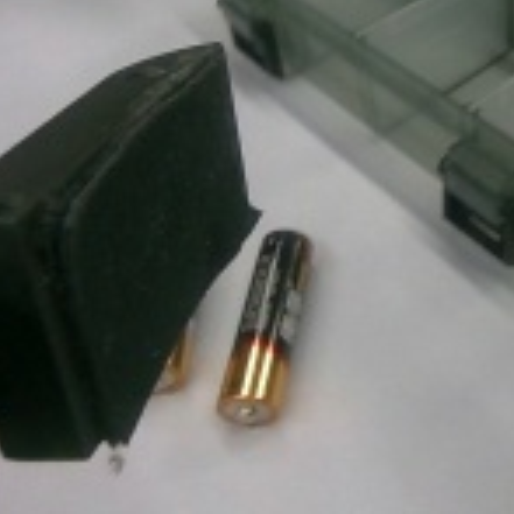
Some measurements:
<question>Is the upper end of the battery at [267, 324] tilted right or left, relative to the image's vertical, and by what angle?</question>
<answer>14° right</answer>
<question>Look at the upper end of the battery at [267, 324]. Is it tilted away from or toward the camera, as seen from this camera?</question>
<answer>Away from the camera</answer>
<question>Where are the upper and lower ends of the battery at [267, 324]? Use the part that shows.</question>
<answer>[290, 231] and [242, 424]</answer>
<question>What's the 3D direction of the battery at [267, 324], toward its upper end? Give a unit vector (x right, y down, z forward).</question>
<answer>[0.20, -0.80, 0.56]</answer>
